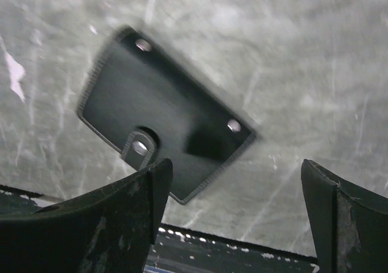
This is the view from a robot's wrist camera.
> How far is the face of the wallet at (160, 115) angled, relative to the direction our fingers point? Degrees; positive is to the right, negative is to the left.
-13
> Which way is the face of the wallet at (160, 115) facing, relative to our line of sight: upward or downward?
down
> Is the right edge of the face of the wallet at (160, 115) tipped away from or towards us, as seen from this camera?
towards
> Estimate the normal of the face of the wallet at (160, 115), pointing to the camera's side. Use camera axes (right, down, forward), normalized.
[-0.39, 0.36, -0.85]
